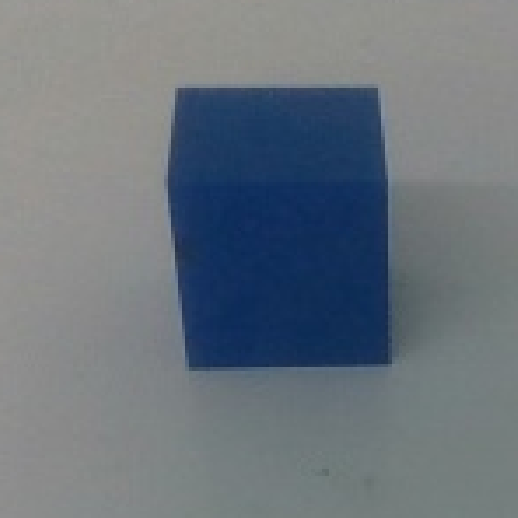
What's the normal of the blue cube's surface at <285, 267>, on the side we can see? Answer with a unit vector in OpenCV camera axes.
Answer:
x=-0.06, y=0.50, z=-0.86
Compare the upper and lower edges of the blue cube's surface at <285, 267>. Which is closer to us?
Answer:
upper
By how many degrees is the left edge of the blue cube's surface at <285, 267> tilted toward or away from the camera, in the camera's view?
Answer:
3 degrees away
